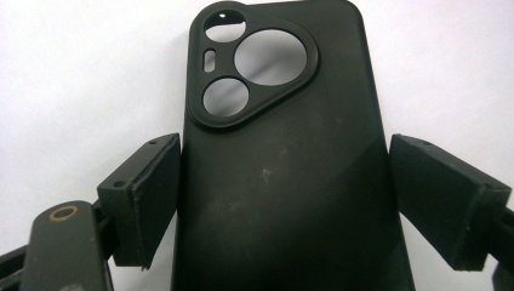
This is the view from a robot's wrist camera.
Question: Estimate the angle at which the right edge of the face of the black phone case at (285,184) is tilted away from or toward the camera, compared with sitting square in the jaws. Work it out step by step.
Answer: Normal (right, down, forward): [-0.05, -0.29, -0.96]
Line between the fingertips: [1.00, 0.00, 0.00]
Result: 3° toward the camera.

